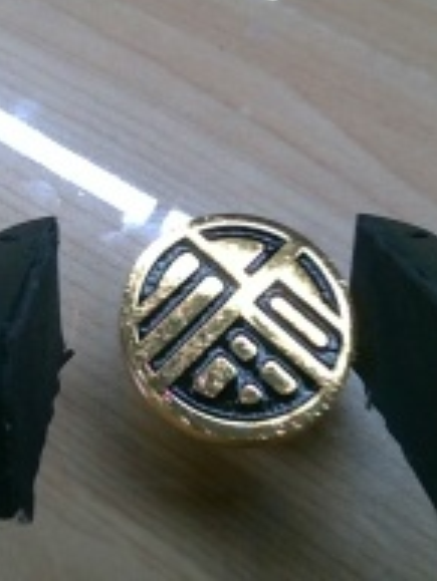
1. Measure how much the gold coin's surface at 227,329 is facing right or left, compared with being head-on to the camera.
7° right.
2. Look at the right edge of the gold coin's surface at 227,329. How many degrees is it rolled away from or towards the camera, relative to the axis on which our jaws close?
0°.
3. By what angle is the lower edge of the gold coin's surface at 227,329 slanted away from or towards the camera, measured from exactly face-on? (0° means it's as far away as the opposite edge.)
8° towards the camera.
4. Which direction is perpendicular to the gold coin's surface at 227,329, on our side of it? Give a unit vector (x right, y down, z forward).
(0.10, -0.19, -0.98)
